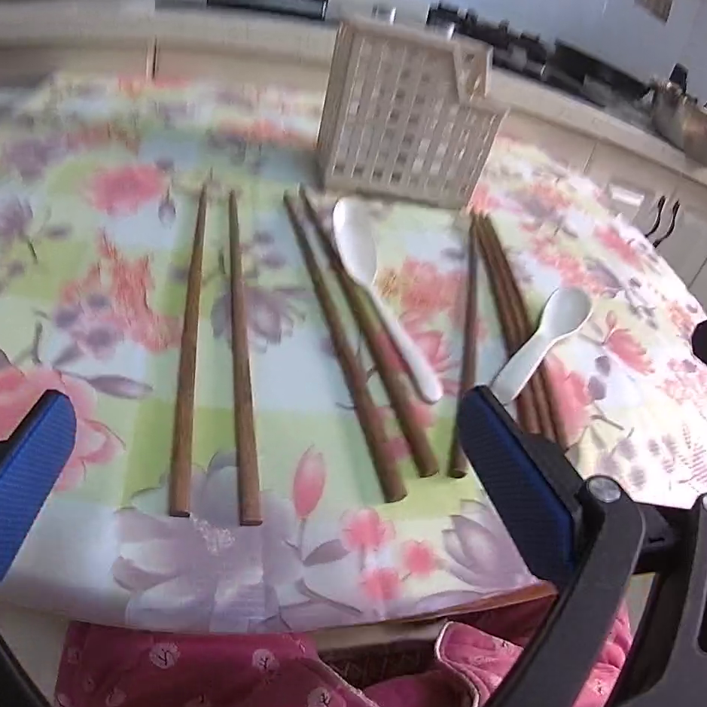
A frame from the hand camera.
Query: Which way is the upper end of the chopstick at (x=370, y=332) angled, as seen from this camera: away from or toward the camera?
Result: away from the camera
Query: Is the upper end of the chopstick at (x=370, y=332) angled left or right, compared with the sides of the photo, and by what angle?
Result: left by 25°
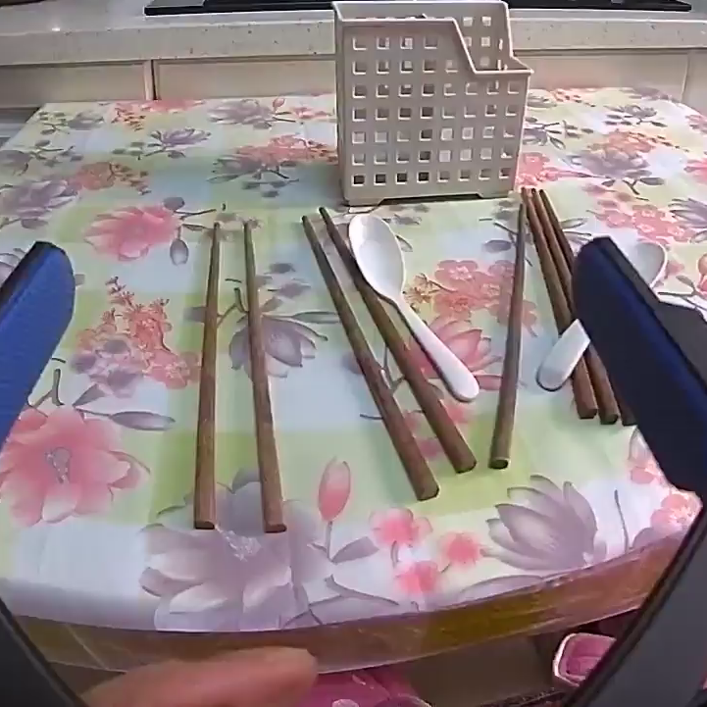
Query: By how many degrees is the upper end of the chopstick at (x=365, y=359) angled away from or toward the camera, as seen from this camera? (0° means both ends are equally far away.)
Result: away from the camera by 47°
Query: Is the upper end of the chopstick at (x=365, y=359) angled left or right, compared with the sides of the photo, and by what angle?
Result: left by 24°
